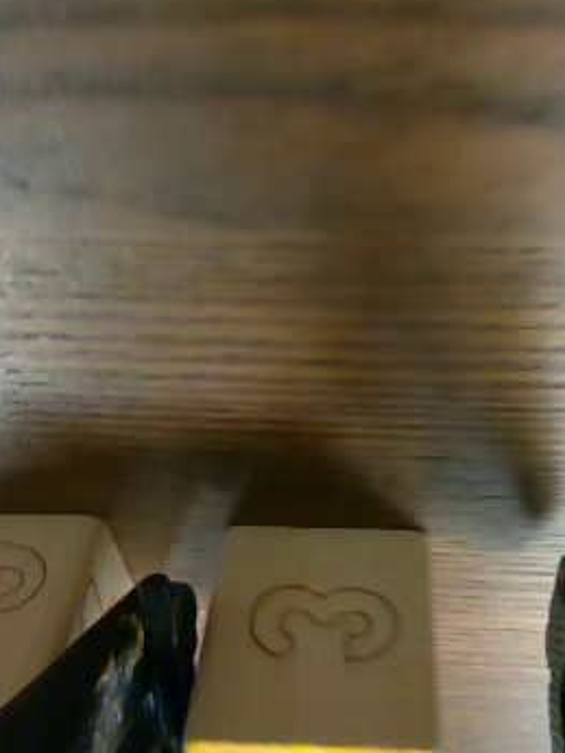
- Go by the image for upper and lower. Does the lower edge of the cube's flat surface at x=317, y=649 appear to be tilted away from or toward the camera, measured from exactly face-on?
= Toward.
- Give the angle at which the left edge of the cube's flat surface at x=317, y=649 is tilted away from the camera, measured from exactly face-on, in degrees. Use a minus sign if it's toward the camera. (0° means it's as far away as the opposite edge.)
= -2
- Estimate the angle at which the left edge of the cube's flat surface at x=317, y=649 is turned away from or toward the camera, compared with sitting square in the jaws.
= 3 degrees toward.
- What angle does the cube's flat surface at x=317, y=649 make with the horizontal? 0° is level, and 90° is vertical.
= 88 degrees.
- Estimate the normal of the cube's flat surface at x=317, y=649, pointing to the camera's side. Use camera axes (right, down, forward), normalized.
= x=0.01, y=-0.71, z=-0.71
